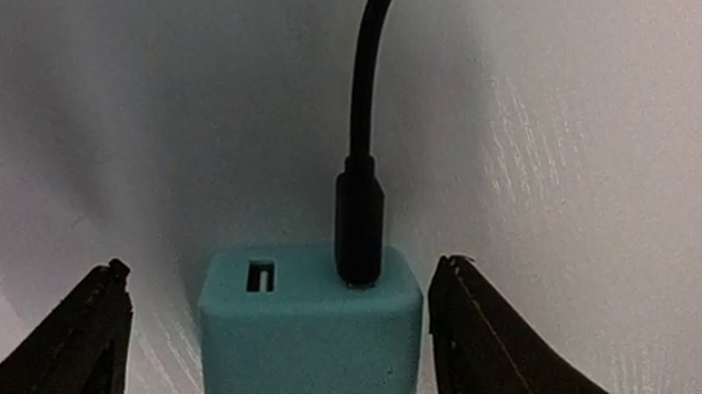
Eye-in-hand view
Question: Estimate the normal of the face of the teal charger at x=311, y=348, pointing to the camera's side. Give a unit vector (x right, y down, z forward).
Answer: x=0.13, y=0.35, z=-0.93

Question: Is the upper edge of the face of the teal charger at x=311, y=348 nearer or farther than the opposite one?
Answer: nearer

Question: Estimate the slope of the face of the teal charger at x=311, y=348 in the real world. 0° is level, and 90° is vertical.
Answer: 2 degrees

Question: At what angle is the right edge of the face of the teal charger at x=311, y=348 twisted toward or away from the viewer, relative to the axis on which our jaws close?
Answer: 0 degrees

